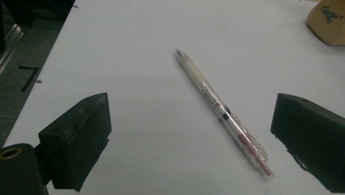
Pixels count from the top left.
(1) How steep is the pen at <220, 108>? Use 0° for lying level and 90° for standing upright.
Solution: 0 degrees
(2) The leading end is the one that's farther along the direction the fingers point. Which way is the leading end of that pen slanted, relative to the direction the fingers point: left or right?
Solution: left
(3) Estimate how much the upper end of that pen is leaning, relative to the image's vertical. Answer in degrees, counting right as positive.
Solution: -38
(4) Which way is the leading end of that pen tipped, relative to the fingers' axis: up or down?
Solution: up
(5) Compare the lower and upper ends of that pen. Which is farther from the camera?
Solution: the upper end
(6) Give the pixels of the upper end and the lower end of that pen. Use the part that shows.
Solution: <175, 50> and <273, 177>
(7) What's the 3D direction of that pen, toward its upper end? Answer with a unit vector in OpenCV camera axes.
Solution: x=-0.48, y=-0.76, z=0.44
